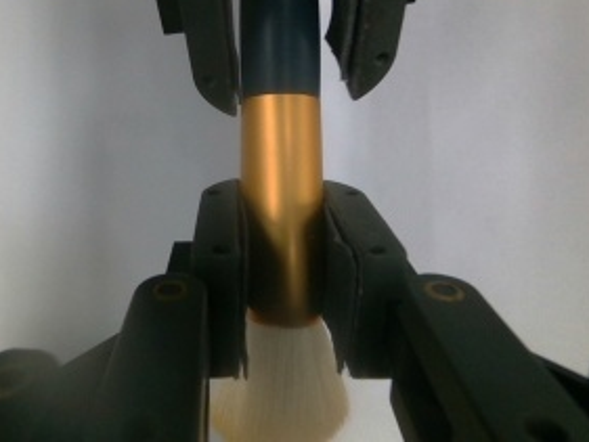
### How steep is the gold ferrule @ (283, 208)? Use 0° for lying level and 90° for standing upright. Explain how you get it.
Ends: lower (287, 325); upper (279, 94)
Axis, upper to lower (right, down, forward): (0.03, 1.00, 0.01)
Up: (0.05, 0.02, -1.00)
Result: 1 deg.

